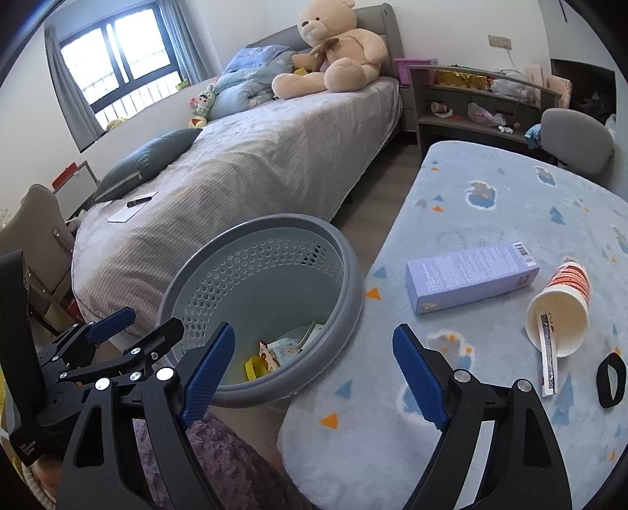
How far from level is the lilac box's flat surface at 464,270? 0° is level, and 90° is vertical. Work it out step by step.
Normal (right, down, forward): x=-0.24, y=-0.69, z=-0.68
Up: x=-0.24, y=-0.69, z=-0.68
Result: 0°

